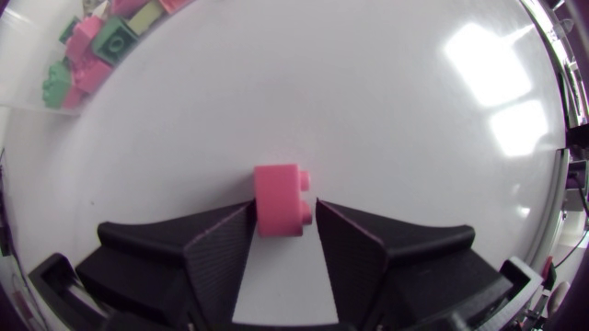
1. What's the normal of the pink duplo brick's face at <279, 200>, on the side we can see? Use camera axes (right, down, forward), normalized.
x=0.05, y=0.09, z=-0.99
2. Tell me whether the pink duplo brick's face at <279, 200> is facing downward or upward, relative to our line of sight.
Down
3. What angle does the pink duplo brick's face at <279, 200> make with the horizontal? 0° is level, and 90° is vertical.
7 degrees
